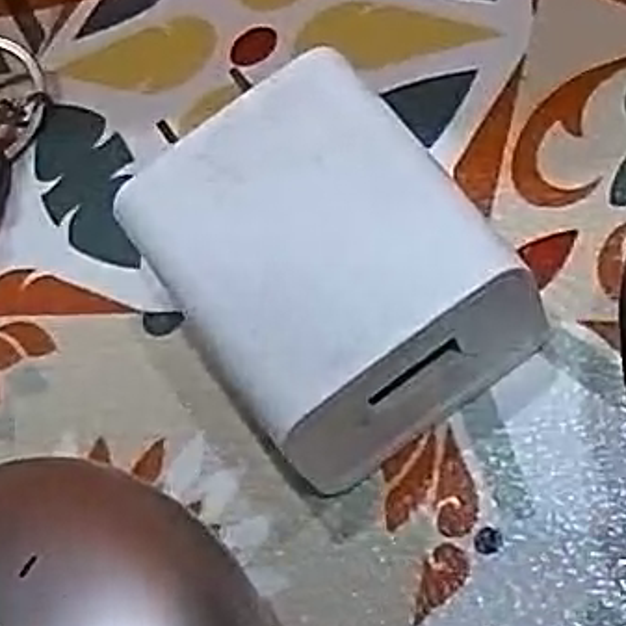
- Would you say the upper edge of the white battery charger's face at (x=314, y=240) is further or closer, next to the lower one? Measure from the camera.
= further
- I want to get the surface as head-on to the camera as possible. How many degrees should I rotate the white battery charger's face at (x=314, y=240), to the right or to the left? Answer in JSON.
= {"turn": "right", "degrees": 21}
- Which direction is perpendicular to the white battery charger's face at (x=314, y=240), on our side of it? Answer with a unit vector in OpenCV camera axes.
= (-0.32, -0.44, -0.84)
